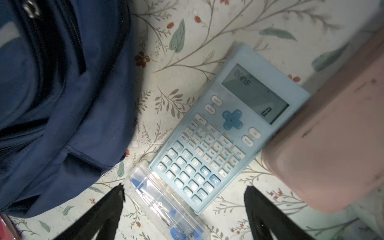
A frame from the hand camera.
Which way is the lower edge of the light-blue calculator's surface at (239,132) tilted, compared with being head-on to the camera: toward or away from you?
Away from me.
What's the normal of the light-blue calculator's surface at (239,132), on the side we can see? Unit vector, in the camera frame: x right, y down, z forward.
(-0.17, 0.14, -0.98)
